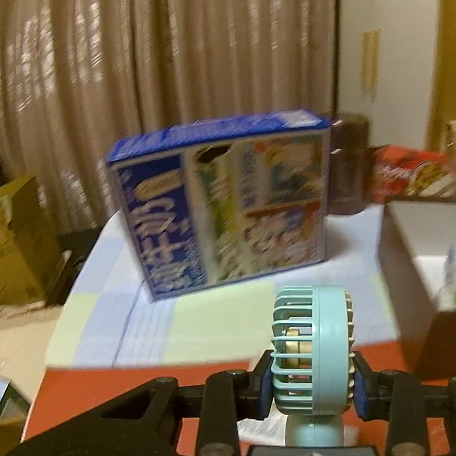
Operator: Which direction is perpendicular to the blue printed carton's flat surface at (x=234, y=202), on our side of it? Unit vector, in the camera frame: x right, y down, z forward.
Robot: (0.16, 0.49, -0.86)
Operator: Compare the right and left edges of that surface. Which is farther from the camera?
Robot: right
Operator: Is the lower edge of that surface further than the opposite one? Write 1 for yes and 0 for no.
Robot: 1
